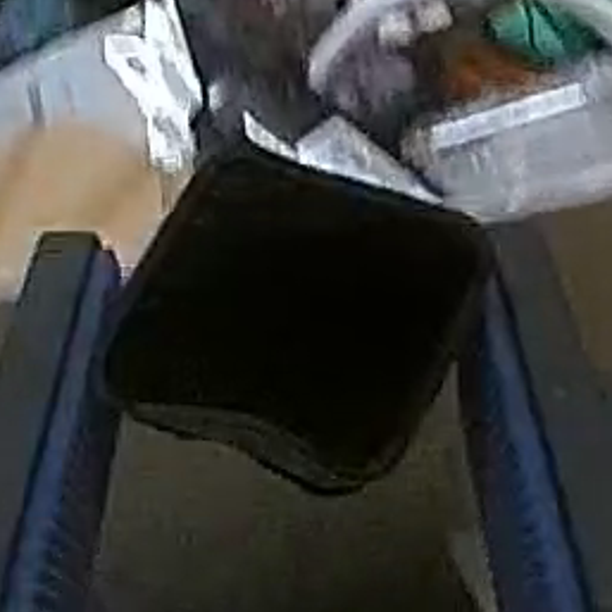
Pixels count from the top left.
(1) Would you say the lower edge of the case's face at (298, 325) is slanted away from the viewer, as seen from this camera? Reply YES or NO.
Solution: YES
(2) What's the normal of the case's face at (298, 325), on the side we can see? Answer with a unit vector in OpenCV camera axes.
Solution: x=0.01, y=0.42, z=-0.91
